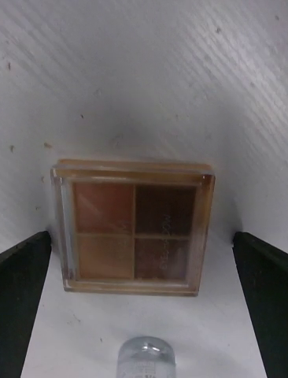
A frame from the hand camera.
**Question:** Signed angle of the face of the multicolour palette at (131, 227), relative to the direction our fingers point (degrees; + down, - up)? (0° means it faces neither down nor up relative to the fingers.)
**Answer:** -21

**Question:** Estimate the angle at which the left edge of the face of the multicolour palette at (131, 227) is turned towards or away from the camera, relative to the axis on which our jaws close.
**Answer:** 2° away from the camera

